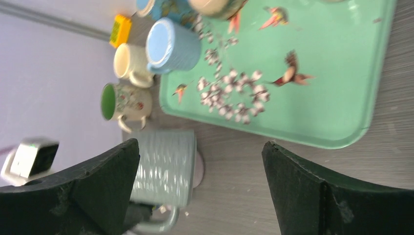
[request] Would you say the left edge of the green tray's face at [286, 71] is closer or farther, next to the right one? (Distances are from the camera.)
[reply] Farther.
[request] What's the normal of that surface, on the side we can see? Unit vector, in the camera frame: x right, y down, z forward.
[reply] x=-0.68, y=-0.01, z=-0.73
